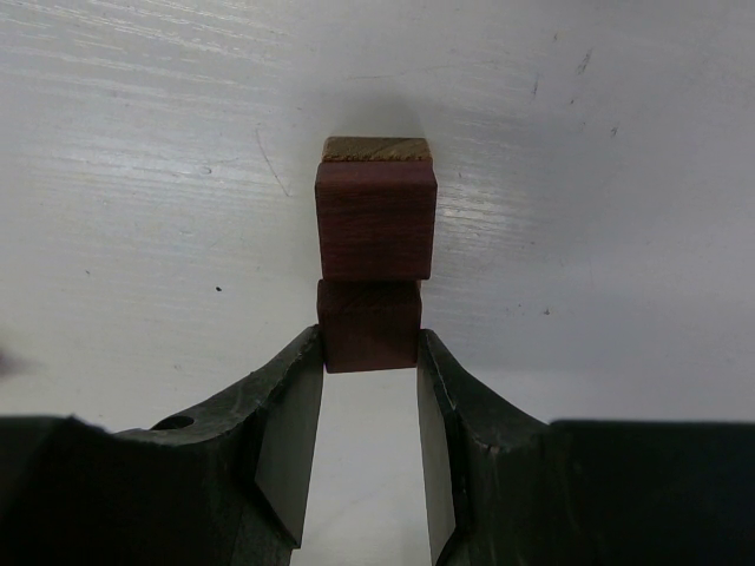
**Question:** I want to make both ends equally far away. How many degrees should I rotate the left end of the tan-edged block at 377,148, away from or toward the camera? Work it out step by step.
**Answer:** Ends: left 322,147; right 431,150
Axis, right to left (right, down, forward): (-1.00, -0.03, 0.04)
Result: Turn it toward the camera by 3 deg.

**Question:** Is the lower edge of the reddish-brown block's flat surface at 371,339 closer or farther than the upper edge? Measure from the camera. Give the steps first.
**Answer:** Normal (right, down, forward): (0.04, 0.58, -0.81)
Result: Farther.

